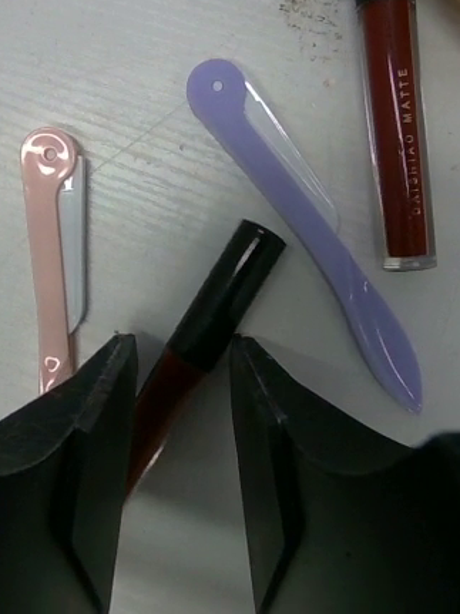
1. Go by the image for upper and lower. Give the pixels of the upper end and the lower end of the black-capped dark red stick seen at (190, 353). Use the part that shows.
(262, 226) and (114, 487)
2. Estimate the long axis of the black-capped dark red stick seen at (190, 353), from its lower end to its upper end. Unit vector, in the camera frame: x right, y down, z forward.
x=0.49, y=-0.86, z=-0.15
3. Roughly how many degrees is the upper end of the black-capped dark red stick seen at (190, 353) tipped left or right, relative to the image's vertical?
30° right
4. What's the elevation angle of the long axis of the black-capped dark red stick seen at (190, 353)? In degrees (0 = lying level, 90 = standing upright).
2°
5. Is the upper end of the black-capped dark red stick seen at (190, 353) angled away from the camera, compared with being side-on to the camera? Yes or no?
no
